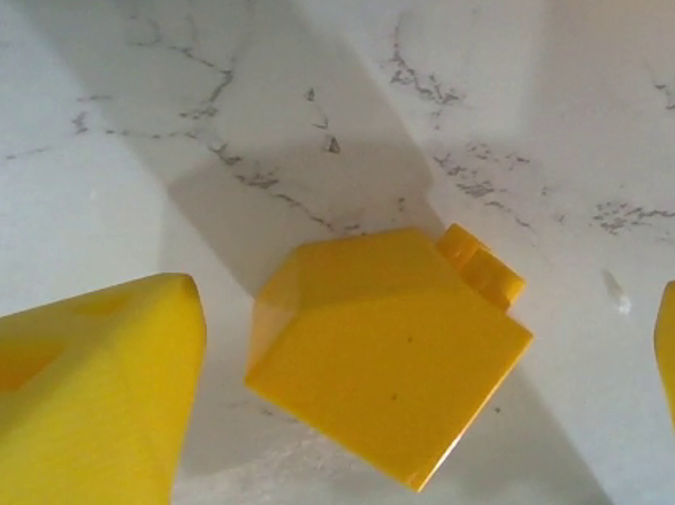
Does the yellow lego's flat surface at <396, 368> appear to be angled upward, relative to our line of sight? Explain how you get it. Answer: Normal (right, down, forward): [0.06, 0.31, -0.95]
Result: No
